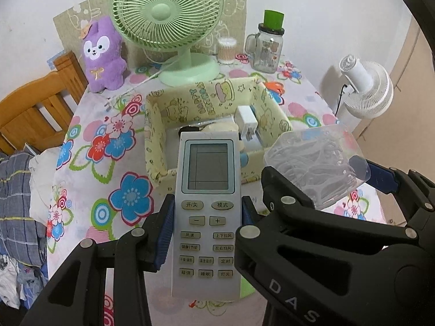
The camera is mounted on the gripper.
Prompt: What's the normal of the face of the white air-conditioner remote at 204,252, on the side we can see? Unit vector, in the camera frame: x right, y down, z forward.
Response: [0.00, -0.22, -0.98]

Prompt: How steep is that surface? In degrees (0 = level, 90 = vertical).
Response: 17°

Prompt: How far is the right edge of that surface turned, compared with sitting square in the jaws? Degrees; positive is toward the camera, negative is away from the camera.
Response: 4

